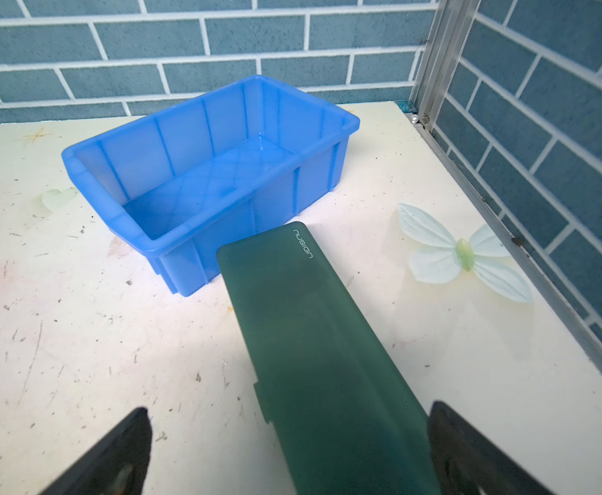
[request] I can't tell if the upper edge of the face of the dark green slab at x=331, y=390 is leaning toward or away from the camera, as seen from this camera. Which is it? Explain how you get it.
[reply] Normal (right, down, forward): (0.05, -0.64, -0.76)
Result: Away from the camera
